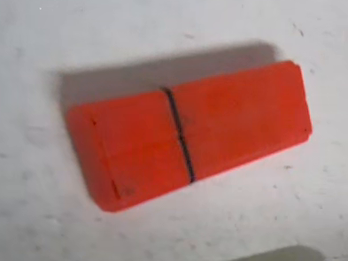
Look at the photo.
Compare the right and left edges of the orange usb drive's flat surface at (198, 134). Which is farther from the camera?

Right

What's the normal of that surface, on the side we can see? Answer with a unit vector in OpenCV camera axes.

(0.62, -0.08, -0.78)

